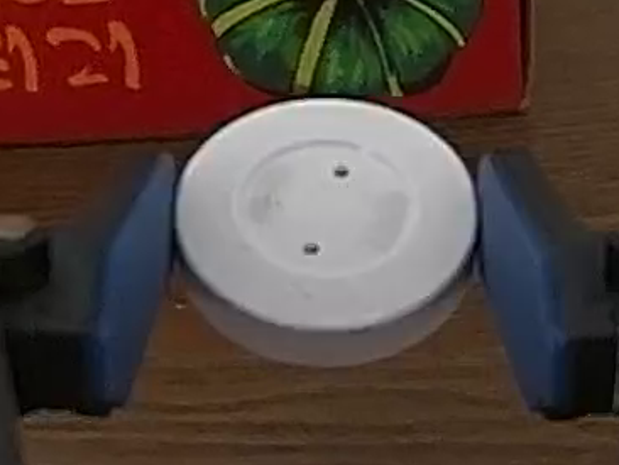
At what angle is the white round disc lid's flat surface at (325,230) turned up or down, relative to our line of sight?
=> 40° up
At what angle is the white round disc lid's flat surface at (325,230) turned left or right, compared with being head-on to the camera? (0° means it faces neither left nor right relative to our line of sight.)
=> 2° left
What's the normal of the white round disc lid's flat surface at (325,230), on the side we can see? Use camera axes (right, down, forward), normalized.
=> x=-0.04, y=-0.64, z=-0.76
